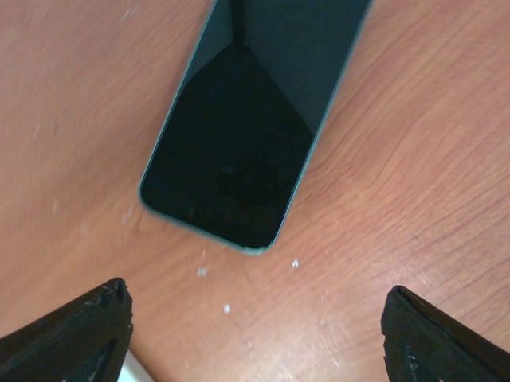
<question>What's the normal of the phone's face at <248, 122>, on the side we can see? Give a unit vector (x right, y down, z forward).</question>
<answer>(0.01, 0.00, -1.00)</answer>
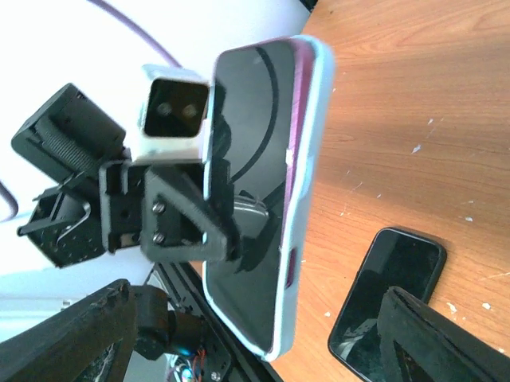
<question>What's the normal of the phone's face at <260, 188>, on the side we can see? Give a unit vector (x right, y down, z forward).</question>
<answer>(-0.82, 0.08, -0.57)</answer>
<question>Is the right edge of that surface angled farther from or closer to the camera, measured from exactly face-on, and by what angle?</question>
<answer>54 deg closer</answer>
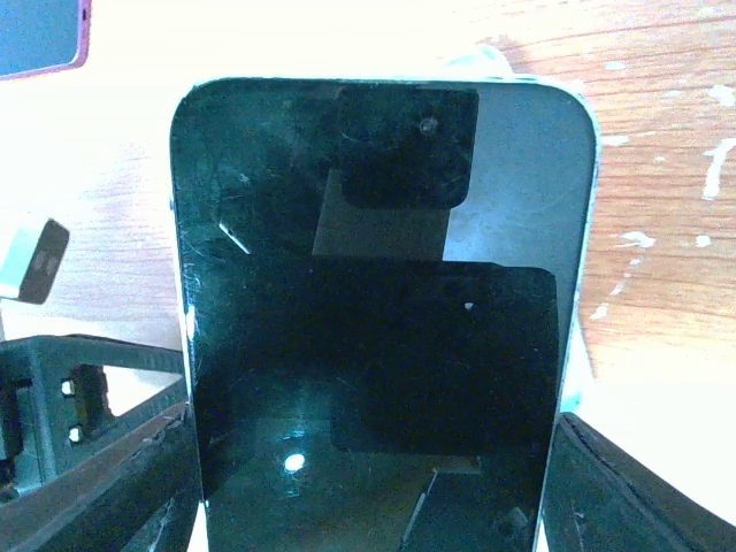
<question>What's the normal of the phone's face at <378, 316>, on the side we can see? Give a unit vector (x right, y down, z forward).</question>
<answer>(-0.02, 0.23, -0.97)</answer>
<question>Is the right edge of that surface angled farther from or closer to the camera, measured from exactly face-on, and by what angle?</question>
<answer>0 deg</answer>
